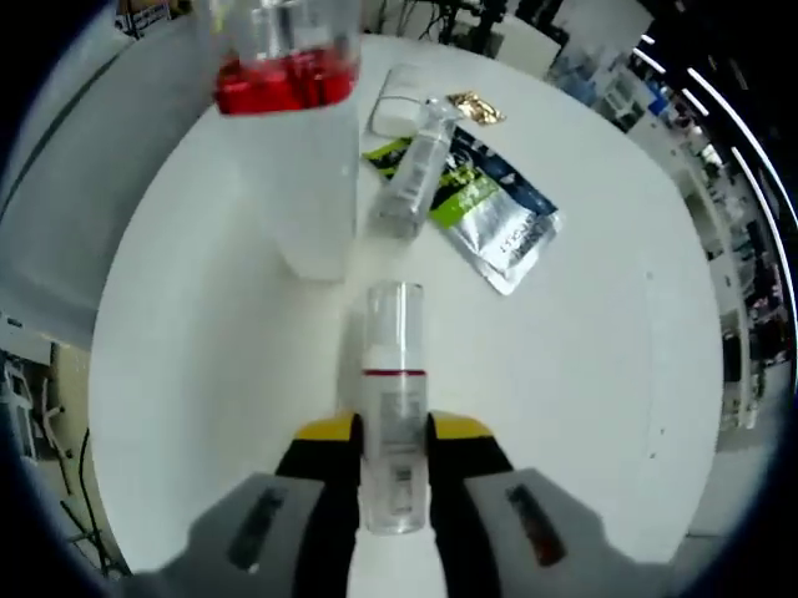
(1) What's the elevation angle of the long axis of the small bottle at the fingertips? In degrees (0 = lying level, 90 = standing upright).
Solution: 2 deg.
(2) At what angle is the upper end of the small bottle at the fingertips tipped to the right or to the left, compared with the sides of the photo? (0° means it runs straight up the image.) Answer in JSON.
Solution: {"direction": "left", "degrees": 1}
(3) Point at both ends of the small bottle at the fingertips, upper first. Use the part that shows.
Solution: (392, 282) and (396, 534)
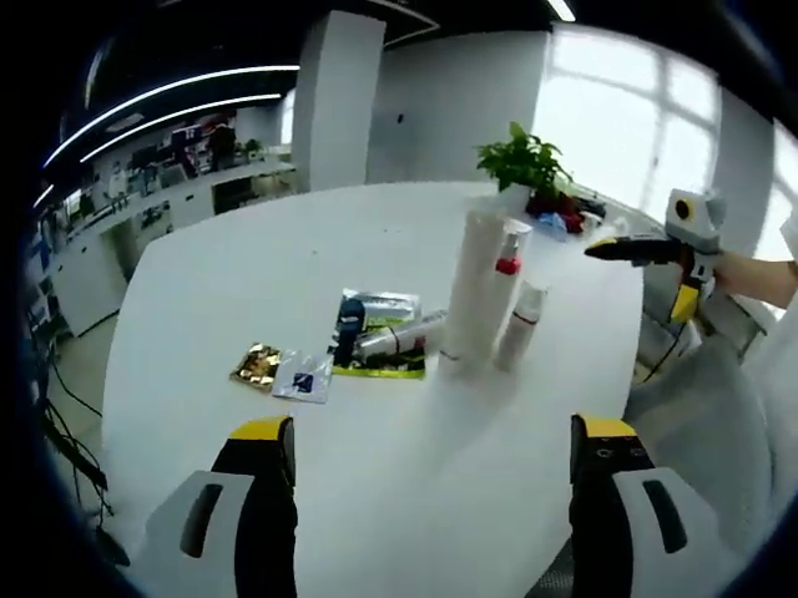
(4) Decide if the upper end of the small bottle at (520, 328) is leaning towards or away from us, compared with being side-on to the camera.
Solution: Towards.
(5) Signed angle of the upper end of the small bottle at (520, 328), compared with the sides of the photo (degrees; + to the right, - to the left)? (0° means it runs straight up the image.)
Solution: 23
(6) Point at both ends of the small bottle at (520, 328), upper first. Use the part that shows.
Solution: (536, 286) and (502, 369)
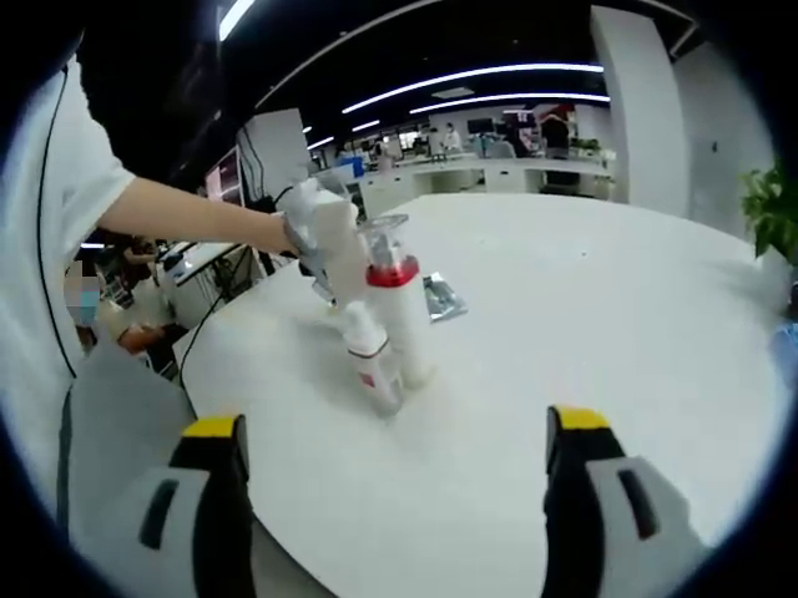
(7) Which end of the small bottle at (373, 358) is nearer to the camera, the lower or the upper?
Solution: Upper.
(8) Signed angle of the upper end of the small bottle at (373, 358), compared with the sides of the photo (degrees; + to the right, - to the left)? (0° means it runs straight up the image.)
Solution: -23
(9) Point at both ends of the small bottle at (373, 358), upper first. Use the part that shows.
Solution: (350, 302) and (396, 413)
